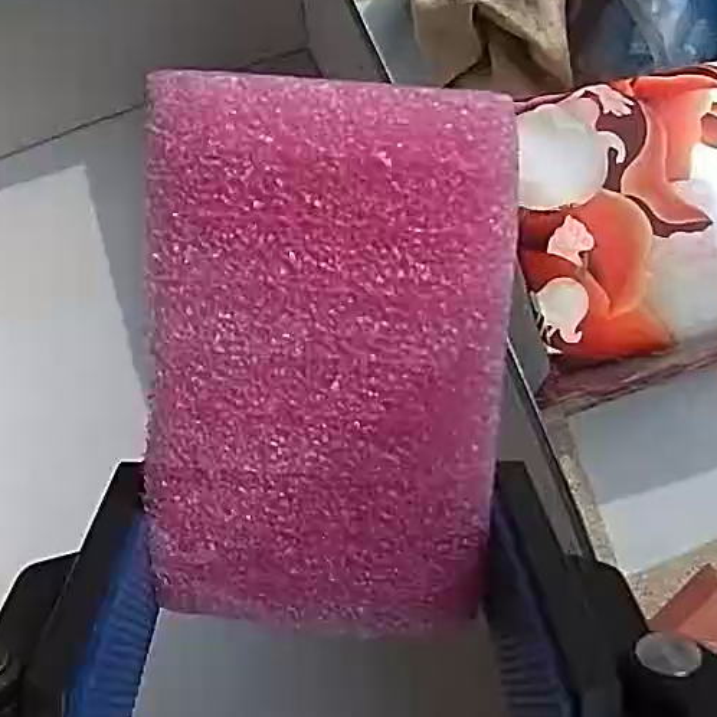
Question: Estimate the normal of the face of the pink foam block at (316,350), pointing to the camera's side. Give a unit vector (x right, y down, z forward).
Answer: x=0.04, y=0.22, z=-0.97

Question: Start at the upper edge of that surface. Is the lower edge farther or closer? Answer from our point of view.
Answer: Farther

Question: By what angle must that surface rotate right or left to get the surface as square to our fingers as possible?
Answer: Turn it 1 degree right

